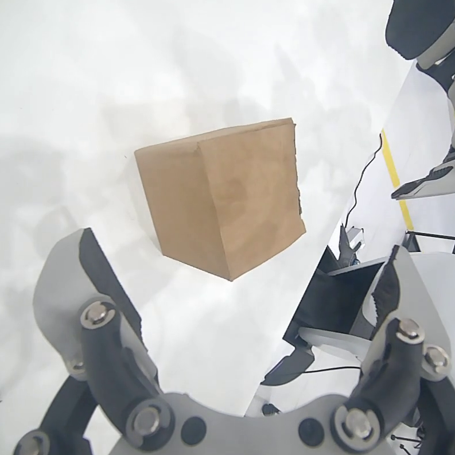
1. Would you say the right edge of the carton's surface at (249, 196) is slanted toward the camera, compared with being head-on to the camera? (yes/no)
No
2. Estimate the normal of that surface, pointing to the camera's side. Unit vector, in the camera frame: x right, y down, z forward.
(0.62, 0.14, -0.77)
